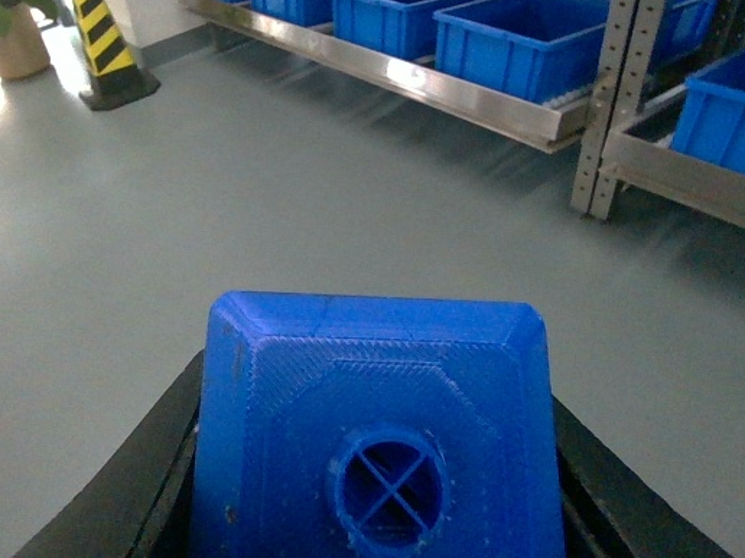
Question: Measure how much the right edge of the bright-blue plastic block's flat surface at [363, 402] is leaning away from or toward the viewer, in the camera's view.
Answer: away by 7 deg

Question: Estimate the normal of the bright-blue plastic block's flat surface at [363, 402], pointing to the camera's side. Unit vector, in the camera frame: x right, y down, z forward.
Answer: [0.13, -0.06, -0.99]

